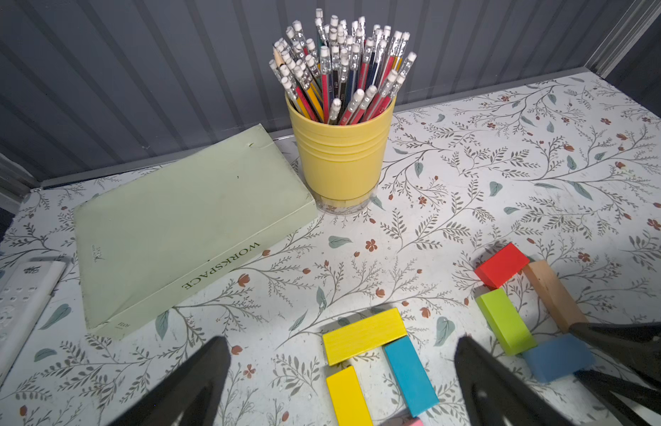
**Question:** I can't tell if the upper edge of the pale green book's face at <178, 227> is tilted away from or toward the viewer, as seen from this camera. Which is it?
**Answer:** Away from the viewer

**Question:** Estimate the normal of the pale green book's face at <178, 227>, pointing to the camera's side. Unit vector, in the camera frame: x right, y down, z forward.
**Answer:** [-0.03, -0.51, -0.86]

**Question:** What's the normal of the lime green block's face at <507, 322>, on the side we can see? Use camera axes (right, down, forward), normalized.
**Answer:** [-0.07, -0.53, -0.85]

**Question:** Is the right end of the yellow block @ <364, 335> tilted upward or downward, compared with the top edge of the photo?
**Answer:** Upward

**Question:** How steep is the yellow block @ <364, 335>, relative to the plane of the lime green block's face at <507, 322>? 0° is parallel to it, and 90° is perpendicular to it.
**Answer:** 1°

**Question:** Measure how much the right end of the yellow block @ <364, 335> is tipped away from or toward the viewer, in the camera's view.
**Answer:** 6° away from the viewer

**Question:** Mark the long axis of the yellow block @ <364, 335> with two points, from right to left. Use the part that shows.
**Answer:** <401, 319> and <325, 352>

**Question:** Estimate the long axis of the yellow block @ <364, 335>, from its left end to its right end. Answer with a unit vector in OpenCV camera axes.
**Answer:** [0.95, -0.30, 0.13]

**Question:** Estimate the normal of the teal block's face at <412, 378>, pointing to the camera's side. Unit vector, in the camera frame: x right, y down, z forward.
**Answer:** [-0.06, -0.53, -0.85]

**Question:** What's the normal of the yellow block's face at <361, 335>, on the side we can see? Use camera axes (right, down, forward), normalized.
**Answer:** [-0.05, -0.52, -0.86]

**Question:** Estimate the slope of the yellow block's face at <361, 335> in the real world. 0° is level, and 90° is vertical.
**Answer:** 1°

